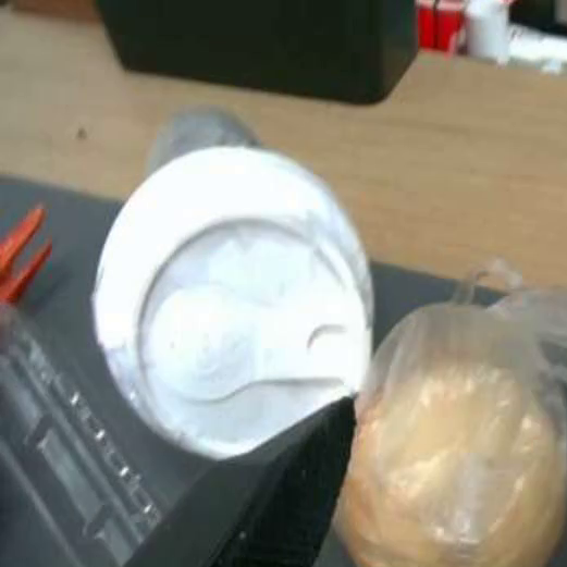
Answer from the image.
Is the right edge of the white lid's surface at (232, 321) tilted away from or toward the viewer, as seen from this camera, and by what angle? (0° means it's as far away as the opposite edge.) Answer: 2 degrees away
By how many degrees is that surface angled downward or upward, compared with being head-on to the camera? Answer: 22 degrees down
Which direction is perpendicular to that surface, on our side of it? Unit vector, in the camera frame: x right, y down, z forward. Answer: x=0.11, y=0.32, z=-0.94
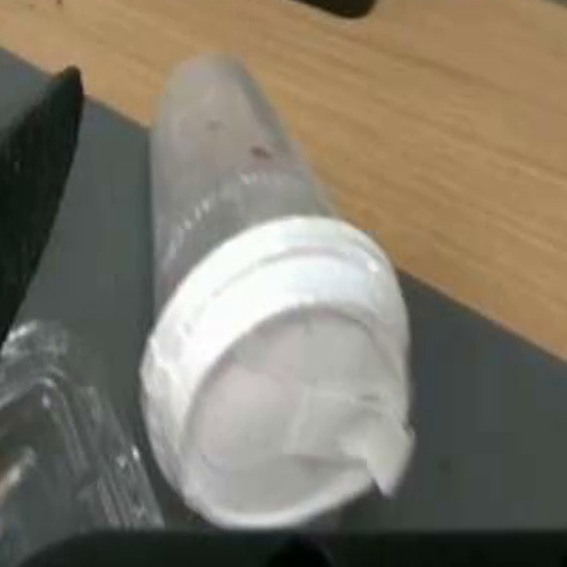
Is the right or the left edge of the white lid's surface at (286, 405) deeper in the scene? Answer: Right
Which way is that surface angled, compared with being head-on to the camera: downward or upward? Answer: Down
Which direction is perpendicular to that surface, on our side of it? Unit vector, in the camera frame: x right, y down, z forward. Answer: x=0.22, y=0.58, z=-0.79
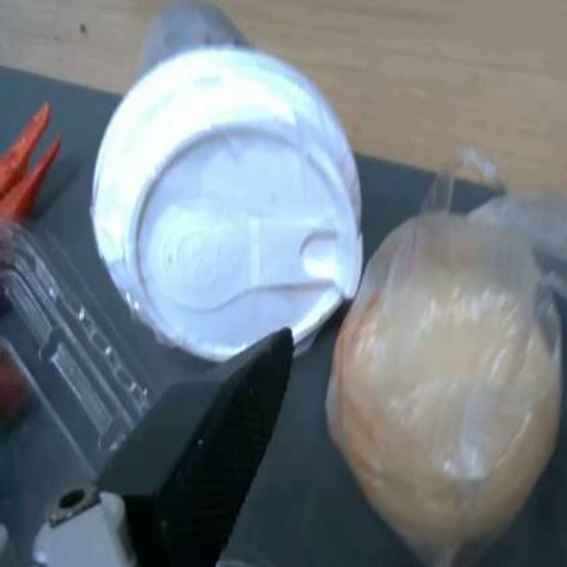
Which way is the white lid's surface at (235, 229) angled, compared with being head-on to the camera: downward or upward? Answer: Down
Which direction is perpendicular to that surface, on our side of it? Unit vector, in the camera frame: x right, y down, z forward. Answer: x=0.16, y=0.51, z=-0.85
